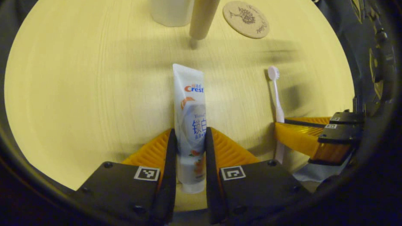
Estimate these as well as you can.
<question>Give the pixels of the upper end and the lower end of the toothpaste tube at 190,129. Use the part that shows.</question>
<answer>187,63 and 193,193</answer>
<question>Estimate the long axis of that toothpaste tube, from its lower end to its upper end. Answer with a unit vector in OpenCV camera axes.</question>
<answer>[-0.04, -0.99, -0.14]</answer>
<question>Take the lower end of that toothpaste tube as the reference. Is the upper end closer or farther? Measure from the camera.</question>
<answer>closer</answer>
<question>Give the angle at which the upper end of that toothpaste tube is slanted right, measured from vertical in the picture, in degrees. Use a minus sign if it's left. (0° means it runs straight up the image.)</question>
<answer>-3</answer>
